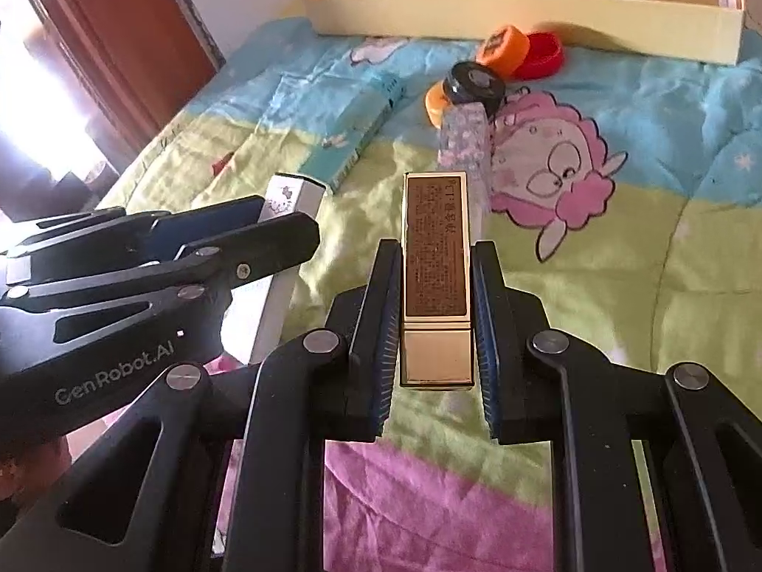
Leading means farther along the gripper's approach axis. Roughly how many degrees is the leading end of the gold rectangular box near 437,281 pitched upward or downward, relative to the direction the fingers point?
40 deg upward
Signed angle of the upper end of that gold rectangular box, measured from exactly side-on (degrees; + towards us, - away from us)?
-17
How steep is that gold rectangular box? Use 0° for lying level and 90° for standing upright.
12 deg
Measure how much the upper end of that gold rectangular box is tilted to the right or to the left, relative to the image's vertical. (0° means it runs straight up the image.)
0 deg
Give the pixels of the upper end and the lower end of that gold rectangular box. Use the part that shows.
437,173 and 436,388
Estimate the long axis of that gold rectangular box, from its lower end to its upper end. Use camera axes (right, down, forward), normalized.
[0.06, -0.96, 0.27]
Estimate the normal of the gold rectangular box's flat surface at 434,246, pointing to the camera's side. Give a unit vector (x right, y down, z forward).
[-0.25, -0.30, -0.92]
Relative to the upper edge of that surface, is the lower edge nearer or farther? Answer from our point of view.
nearer
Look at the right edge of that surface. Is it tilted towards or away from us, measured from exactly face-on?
towards us
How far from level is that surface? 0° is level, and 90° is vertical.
12 deg
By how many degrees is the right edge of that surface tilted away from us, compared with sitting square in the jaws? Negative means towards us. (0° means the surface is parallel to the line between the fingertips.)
-8
